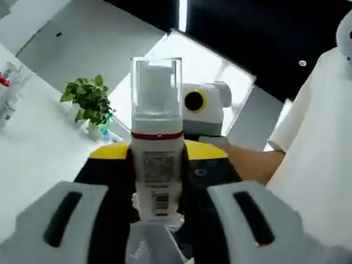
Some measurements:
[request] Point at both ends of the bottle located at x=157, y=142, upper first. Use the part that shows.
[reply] x=158, y=58 and x=158, y=225
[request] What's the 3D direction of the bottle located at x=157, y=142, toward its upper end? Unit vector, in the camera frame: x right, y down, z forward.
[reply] [0.02, -0.93, -0.36]
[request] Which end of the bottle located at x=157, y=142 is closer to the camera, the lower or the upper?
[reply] The upper end.
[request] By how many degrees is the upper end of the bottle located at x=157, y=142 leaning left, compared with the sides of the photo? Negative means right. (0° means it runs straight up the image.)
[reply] 0
